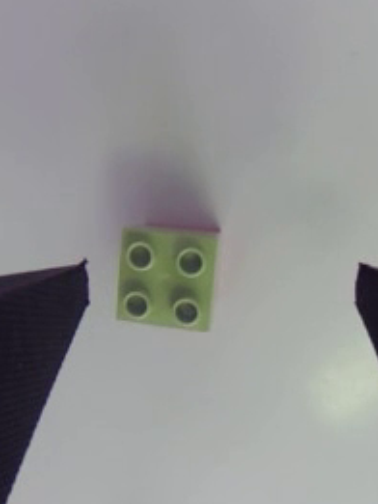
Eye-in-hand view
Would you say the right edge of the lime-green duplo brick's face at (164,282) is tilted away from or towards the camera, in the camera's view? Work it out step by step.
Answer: Normal (right, down, forward): (-0.15, 0.07, -0.99)
Result: Towards.
